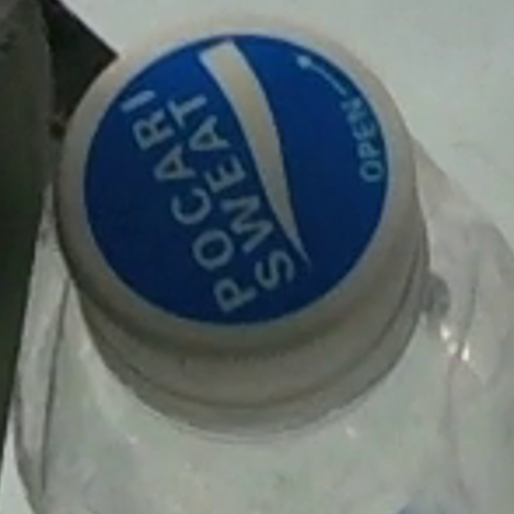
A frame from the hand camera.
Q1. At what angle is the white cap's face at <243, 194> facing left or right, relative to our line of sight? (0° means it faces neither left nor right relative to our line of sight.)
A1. left by 2 degrees

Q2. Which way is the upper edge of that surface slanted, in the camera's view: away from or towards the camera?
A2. away

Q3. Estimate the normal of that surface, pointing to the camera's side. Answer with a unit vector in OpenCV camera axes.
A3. x=-0.02, y=-0.11, z=-0.99

